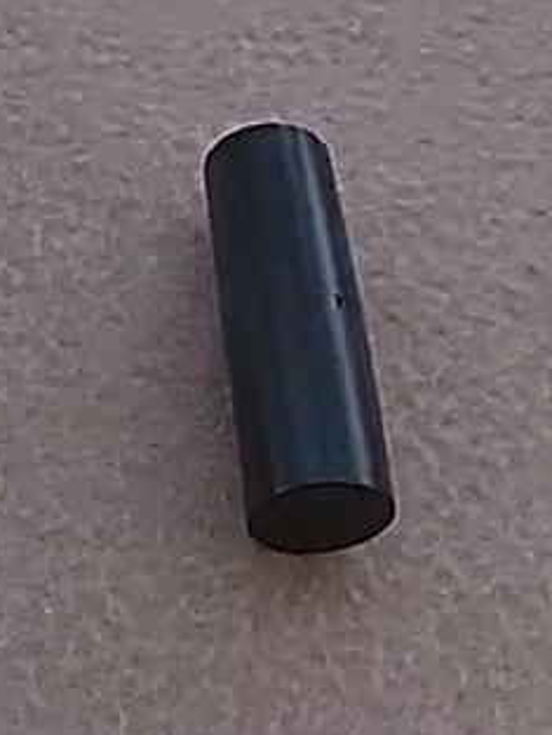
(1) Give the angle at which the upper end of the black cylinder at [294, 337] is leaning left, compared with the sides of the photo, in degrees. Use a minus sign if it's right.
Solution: 8
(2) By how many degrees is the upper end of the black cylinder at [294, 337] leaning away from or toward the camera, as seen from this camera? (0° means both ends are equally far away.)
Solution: Away from the camera by 34 deg.
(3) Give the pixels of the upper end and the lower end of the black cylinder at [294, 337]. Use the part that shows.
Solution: [263, 123] and [321, 552]
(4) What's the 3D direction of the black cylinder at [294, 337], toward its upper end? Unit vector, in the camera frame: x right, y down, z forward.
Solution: [-0.10, -0.85, 0.52]
